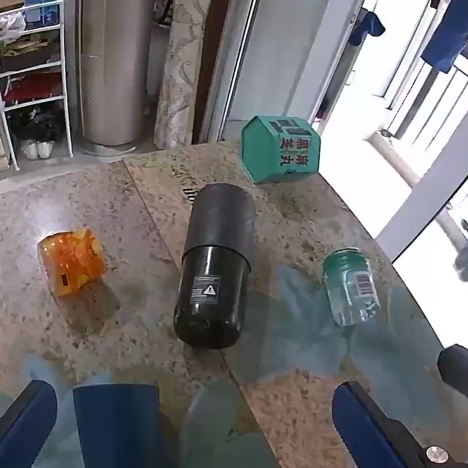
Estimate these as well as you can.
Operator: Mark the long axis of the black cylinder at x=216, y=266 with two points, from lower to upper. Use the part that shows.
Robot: x=201, y=348 and x=230, y=183
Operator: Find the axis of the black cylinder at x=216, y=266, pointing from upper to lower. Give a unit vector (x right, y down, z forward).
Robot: [-0.12, 0.80, -0.59]
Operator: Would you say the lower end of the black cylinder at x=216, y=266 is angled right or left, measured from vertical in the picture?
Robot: left
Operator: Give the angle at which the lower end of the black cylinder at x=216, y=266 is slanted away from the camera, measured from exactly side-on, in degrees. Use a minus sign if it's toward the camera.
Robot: -32
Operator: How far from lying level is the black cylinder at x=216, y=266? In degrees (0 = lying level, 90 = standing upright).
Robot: 6 deg
